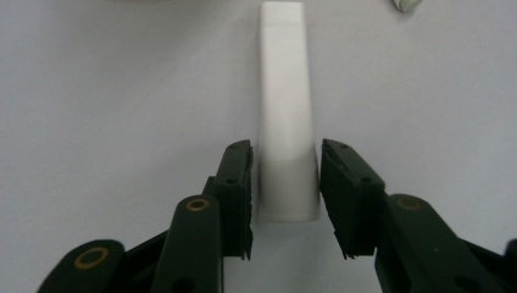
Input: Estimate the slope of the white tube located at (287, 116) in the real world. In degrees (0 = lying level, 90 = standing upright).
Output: 1 deg
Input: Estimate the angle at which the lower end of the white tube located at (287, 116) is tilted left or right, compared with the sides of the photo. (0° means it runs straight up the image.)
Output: Right by 2 deg
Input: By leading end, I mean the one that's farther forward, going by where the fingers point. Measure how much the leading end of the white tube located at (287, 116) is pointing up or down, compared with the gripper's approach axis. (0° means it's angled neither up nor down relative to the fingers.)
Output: Up by 63 deg
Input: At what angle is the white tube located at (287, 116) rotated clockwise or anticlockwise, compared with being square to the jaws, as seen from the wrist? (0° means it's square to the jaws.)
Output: Anticlockwise by 1 deg
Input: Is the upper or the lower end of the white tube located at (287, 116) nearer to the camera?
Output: Lower
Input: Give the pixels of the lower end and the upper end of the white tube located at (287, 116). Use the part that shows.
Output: (290, 221) and (284, 1)
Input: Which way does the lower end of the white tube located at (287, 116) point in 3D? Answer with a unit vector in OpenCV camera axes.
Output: x=0.01, y=0.99, z=-0.16
